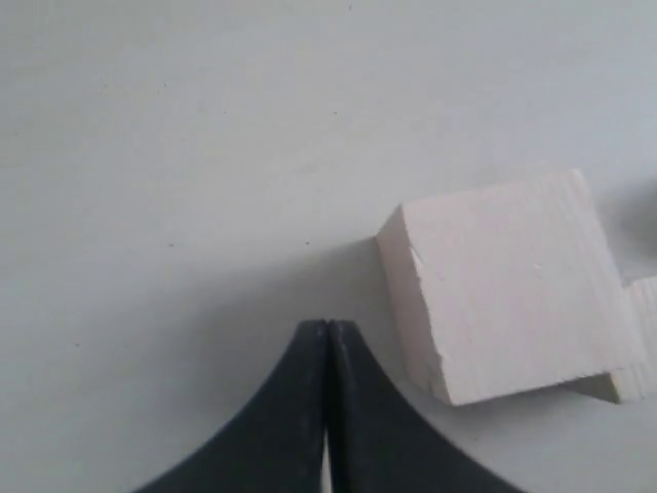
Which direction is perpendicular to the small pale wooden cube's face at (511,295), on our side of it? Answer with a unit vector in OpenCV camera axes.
[0.02, -0.18, -0.98]
